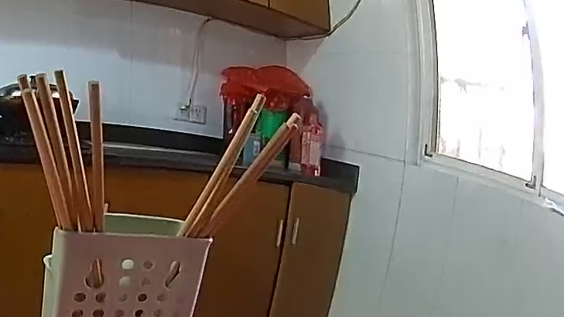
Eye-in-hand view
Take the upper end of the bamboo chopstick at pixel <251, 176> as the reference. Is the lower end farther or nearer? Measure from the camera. Farther.
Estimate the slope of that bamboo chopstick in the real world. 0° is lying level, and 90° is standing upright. 59 deg.
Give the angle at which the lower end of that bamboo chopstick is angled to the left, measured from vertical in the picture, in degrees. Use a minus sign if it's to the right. 38
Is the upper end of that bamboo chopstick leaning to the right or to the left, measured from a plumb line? Right.
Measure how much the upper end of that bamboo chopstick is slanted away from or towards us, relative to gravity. 8 deg towards.
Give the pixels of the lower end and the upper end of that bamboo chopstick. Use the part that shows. <202, 236> and <297, 115>
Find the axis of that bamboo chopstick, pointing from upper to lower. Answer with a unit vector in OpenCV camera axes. [-0.64, 0.76, 0.09]
